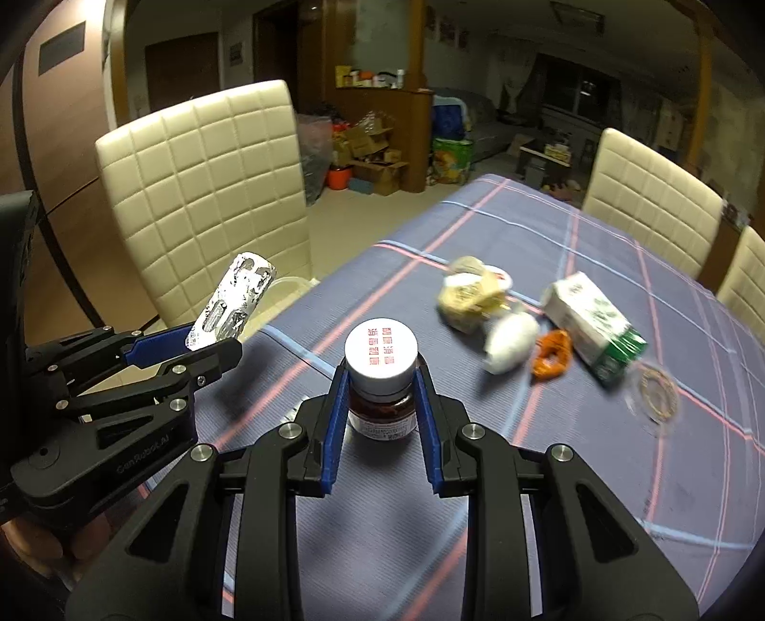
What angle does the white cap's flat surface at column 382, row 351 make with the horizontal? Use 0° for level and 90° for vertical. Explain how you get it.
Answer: Normal (right, down, forward): [-0.04, -0.66, -0.75]
Up: [0.04, -0.69, -0.72]
Result: 6 deg
